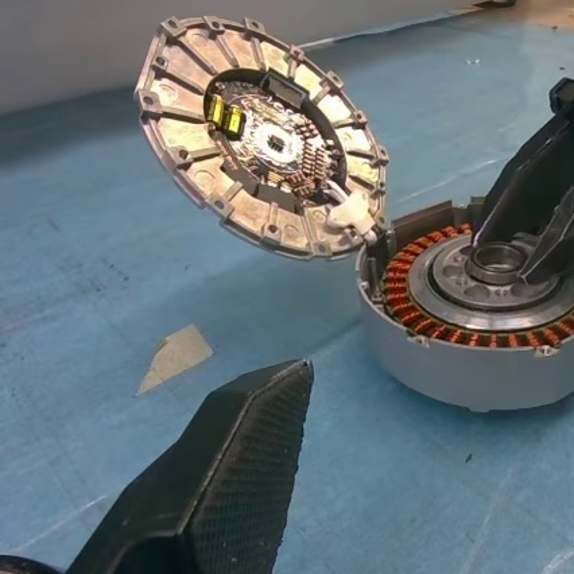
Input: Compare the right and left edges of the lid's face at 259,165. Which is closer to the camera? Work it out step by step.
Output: Normal (right, down, forward): [0.48, -0.40, -0.78]
Result: left
